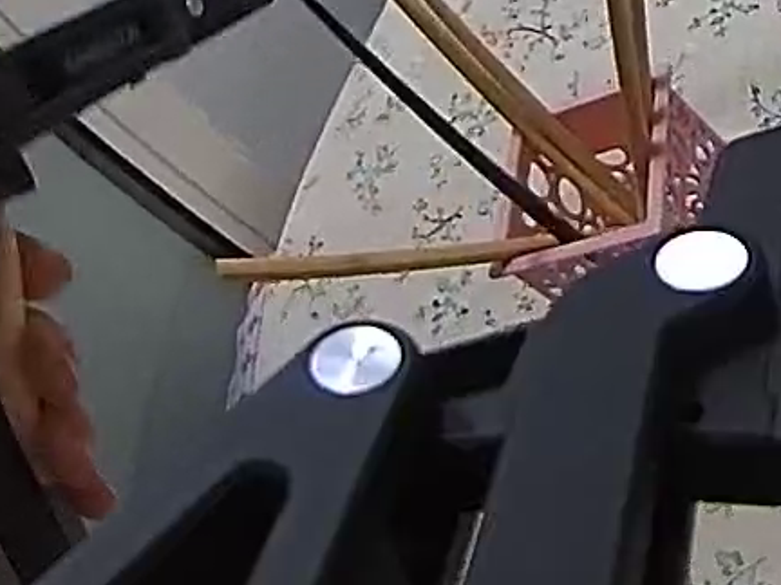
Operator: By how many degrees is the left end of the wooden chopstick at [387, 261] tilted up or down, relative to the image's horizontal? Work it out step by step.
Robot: Ends: left [217, 272]; right [557, 244]
Result: 5° down
